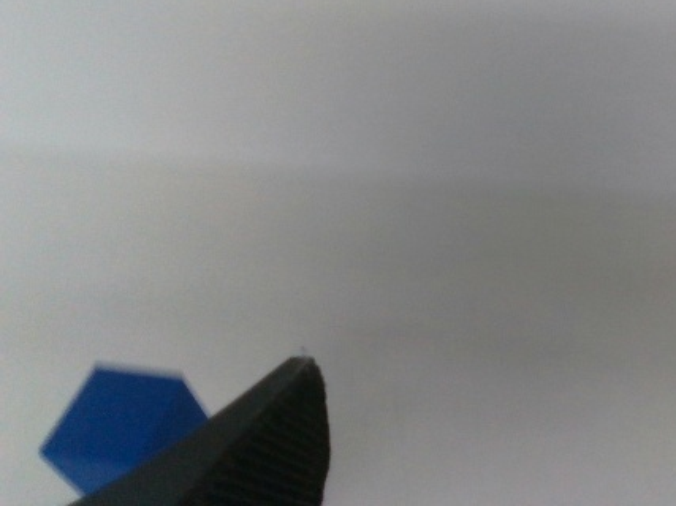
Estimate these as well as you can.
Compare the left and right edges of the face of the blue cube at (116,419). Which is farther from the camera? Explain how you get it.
Normal (right, down, forward): [-0.21, -0.67, -0.71]
Result: The left edge.
